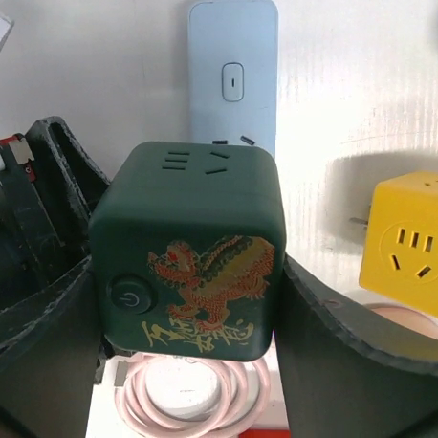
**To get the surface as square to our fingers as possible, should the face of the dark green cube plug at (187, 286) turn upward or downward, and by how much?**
Turn it 27° down

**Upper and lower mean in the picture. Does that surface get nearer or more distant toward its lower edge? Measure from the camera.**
More distant

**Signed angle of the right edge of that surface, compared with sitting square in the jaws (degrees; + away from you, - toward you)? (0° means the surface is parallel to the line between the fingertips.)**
-6

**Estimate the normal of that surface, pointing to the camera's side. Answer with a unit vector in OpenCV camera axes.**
x=-0.04, y=0.43, z=-0.90

